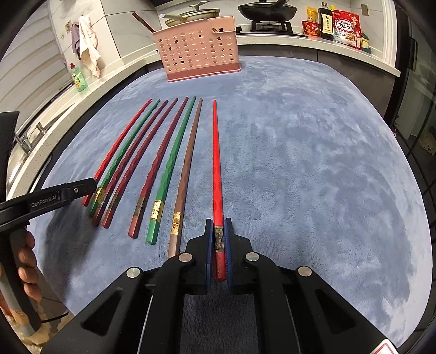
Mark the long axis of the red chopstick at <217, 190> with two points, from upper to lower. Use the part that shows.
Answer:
<214, 100> and <220, 280>
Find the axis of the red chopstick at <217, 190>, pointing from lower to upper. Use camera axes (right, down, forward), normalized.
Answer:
(-0.03, -0.77, 0.64)
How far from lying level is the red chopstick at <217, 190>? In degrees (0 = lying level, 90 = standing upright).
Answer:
2°
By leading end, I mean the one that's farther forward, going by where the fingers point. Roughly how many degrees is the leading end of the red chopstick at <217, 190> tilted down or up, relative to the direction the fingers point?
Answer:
37° up
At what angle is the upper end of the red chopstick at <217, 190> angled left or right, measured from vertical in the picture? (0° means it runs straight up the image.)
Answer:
2° left
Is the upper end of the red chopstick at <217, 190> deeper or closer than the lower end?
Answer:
deeper
